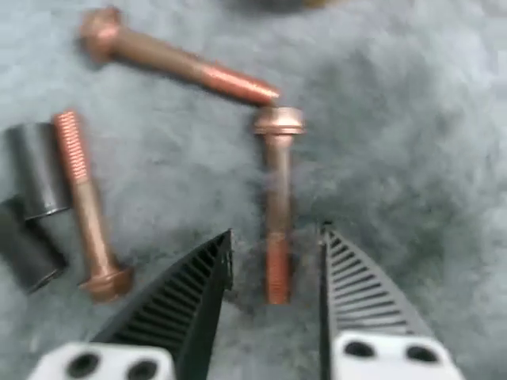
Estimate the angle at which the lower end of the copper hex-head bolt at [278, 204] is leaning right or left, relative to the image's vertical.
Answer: 0°
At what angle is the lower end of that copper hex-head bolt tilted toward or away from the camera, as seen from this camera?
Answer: 10° away
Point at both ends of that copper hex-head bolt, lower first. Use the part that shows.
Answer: [279, 303] and [277, 107]
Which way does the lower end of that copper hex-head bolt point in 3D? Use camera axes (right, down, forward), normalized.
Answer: [0.01, 0.99, 0.12]
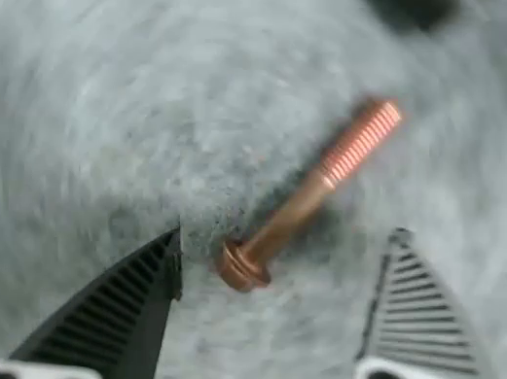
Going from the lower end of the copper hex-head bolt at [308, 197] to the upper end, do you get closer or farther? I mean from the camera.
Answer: closer
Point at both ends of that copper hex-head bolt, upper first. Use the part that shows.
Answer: [396, 102] and [228, 284]
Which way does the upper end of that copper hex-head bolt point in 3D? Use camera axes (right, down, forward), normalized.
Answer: [0.63, -0.74, -0.23]
